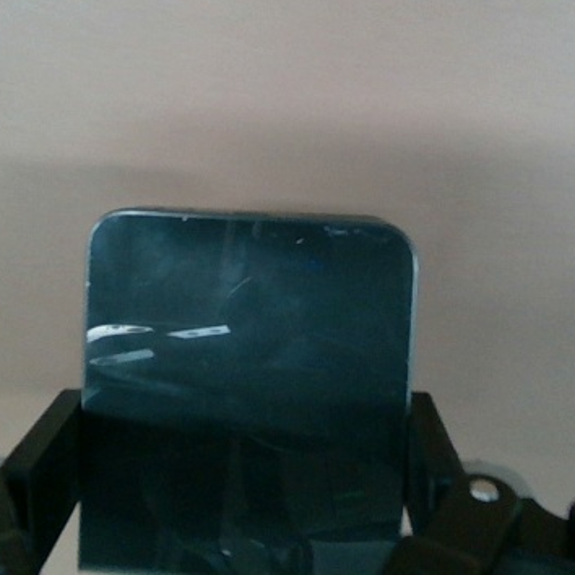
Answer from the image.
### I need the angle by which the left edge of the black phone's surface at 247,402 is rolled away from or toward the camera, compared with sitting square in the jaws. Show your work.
Normal (right, down, forward): x=-0.05, y=0.17, z=-0.98
Line between the fingertips: x=1.00, y=-0.01, z=0.00
Result: Away from the camera by 3°

